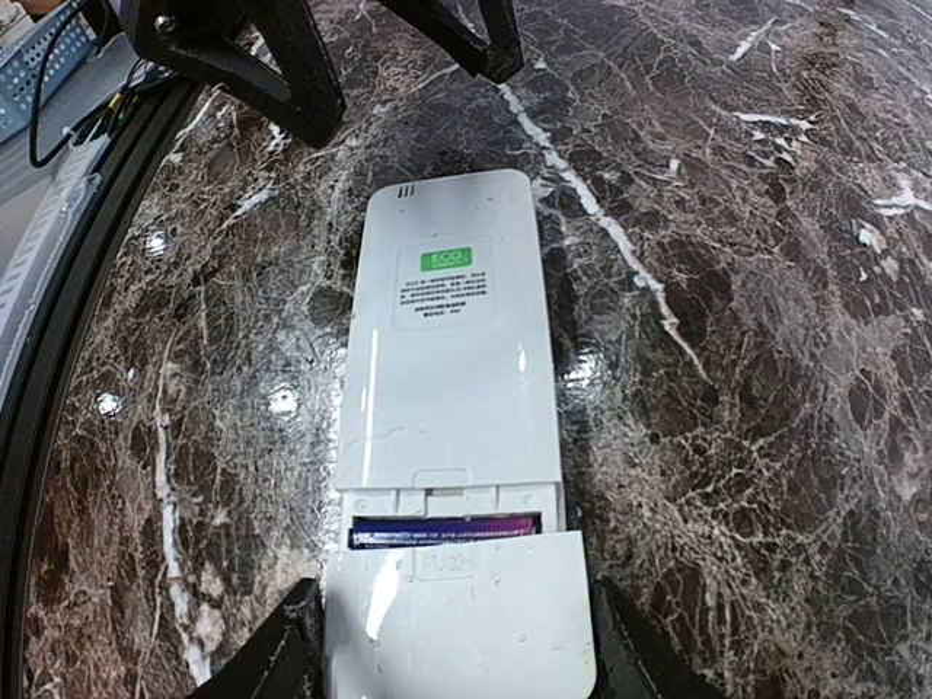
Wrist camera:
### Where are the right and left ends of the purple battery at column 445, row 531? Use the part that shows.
column 540, row 524 and column 349, row 534

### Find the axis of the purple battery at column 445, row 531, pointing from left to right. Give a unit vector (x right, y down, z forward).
(0.99, -0.10, -0.09)

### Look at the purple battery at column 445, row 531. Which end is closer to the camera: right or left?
The right end

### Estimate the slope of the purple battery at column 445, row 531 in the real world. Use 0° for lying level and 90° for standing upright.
2°

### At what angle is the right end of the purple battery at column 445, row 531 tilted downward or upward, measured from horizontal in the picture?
Upward by 3°

